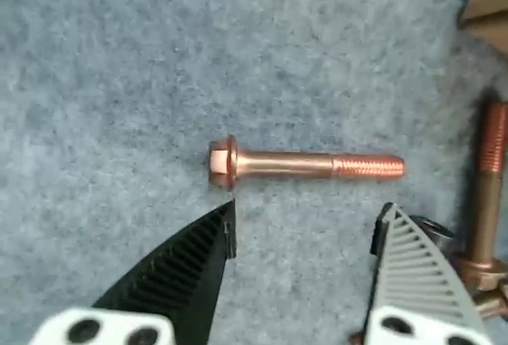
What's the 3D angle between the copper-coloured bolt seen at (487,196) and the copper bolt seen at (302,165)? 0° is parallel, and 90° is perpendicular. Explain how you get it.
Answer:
Ends: upper (498,102); lower (476,291)
Axis, lower to upper (right, down, forward): (0.01, -0.98, -0.20)
Other ends: right (403,167); left (209,163)
Other axis, left to right: (1.00, 0.02, 0.09)
Result: 88°
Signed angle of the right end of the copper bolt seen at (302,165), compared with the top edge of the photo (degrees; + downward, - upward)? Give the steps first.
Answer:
Ends: right (403,167); left (209,163)
Result: 1
